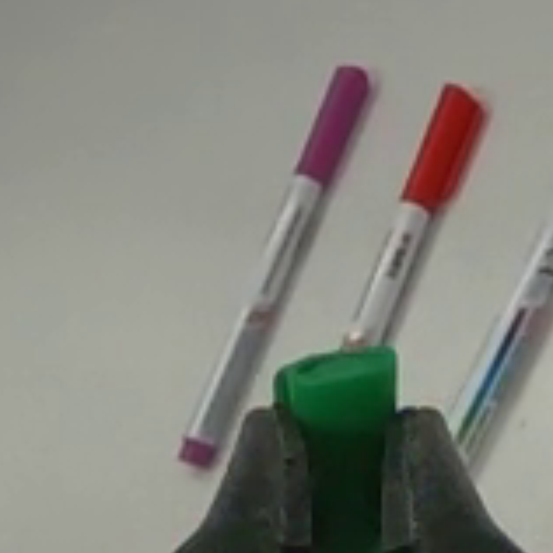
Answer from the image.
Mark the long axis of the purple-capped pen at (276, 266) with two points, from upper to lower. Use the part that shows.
(356, 67) and (196, 466)
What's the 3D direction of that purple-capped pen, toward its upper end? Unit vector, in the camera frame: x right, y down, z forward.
x=0.36, y=-0.91, z=0.21
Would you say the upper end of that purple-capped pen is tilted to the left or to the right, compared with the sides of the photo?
Right.
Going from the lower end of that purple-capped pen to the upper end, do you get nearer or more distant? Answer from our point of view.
More distant.
